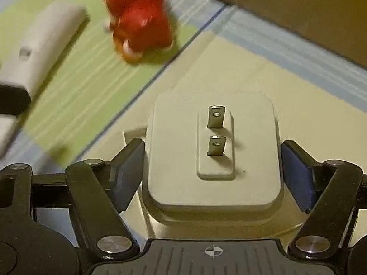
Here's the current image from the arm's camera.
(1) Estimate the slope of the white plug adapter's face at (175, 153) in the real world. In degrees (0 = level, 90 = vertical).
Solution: 2°
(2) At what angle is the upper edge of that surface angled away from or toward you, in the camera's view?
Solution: 28° away from me
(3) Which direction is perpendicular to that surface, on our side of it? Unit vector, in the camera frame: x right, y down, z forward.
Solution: (-0.09, -0.50, -0.86)
